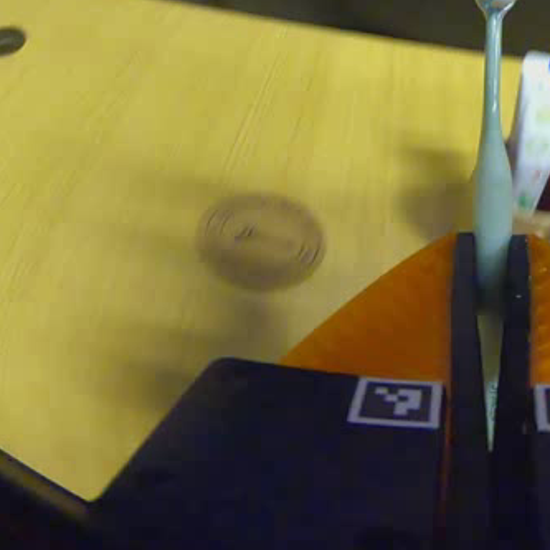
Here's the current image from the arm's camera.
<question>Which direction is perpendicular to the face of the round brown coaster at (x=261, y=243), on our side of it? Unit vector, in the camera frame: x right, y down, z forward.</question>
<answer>x=-0.03, y=-0.43, z=-0.90</answer>
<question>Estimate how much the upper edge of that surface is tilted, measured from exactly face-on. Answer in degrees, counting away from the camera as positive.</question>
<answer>29</answer>
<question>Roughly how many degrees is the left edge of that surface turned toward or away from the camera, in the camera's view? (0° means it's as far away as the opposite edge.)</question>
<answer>away by 3°</answer>
